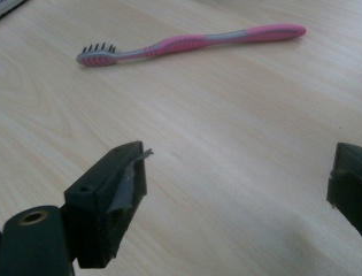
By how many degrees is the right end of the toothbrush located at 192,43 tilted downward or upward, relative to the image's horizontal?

9° up

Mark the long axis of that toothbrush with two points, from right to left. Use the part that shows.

305,27 and 76,61

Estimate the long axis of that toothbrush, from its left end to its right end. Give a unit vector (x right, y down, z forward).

[0.98, -0.14, -0.16]

